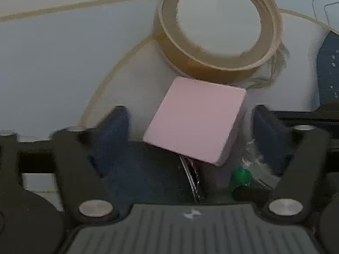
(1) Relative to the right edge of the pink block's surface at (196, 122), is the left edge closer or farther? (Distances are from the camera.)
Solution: farther
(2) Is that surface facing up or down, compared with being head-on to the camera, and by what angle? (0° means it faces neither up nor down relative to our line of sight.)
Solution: 29 degrees up
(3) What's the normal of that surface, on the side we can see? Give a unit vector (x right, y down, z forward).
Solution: (-0.38, -0.45, -0.81)
